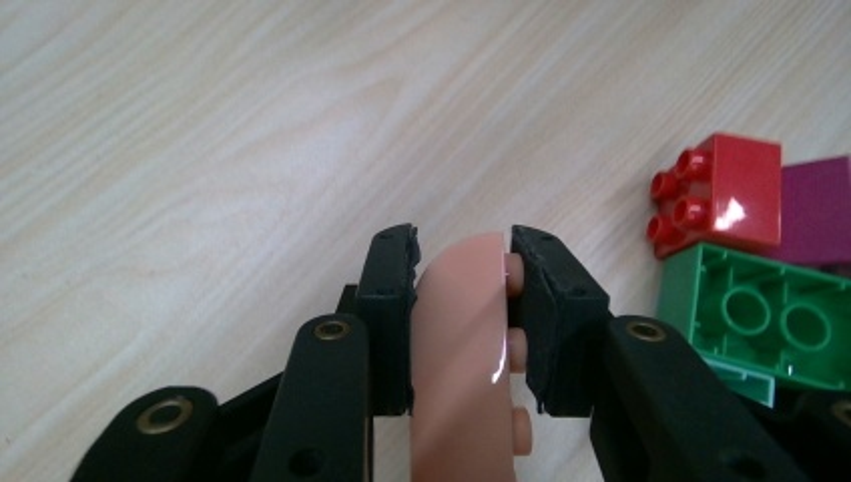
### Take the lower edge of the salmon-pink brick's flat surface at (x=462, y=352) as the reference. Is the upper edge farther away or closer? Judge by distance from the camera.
Farther away

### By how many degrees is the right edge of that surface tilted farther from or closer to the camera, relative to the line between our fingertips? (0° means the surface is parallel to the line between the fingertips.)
Closer to the camera by 9°

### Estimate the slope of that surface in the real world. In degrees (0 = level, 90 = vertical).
15°

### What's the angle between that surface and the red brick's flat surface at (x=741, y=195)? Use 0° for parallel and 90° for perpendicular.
16°

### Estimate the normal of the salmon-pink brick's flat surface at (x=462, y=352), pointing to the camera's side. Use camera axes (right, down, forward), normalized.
x=-0.15, y=-0.47, z=-0.87

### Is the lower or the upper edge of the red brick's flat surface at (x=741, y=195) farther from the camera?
The upper edge

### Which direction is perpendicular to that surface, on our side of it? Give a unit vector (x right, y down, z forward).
x=-0.02, y=-0.25, z=-0.97

